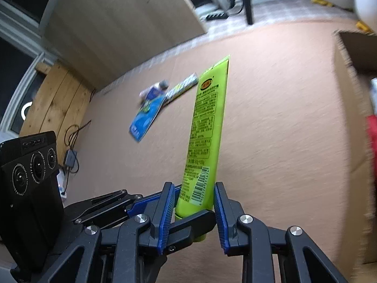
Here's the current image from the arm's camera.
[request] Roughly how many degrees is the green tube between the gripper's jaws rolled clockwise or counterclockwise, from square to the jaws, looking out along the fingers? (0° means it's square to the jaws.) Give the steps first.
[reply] Ends: upper 216,54; lower 192,221
Axis, lower to upper (right, down, forward): x=0.15, y=-0.99, z=0.04
Fingers: x=0.02, y=-0.24, z=0.97
Result: Clockwise by 9°.
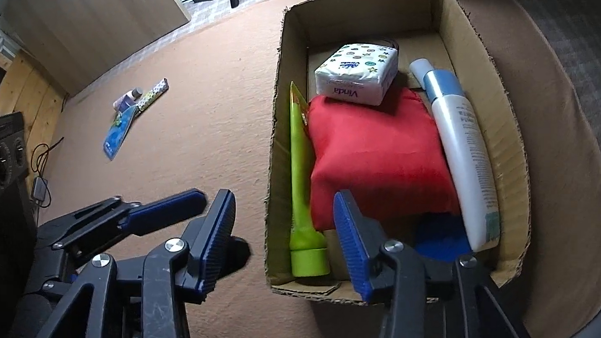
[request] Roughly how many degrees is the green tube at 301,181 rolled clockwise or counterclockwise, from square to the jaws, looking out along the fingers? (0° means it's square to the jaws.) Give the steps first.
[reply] Ends: upper 294,84; lower 306,278
Axis, lower to upper (right, down, forward): x=-0.06, y=-0.94, z=0.34
Fingers: x=-0.07, y=-0.40, z=0.91
Result: Counterclockwise by 3°.
